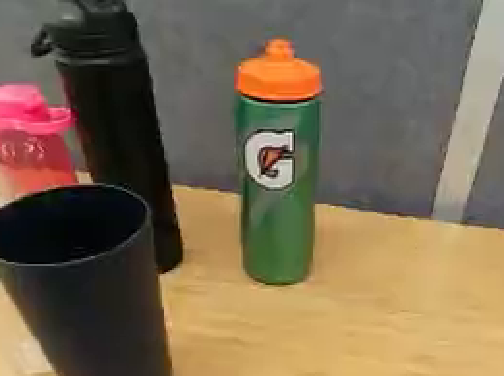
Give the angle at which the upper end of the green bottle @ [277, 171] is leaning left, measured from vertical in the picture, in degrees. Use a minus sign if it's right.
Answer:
-1
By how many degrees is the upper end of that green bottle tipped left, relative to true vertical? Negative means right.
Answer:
-1
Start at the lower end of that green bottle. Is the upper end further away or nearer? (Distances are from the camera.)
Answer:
Nearer.
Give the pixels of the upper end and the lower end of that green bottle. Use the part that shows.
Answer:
[278, 39] and [275, 284]
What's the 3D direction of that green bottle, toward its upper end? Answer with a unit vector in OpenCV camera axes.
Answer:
(-0.01, -0.90, -0.43)
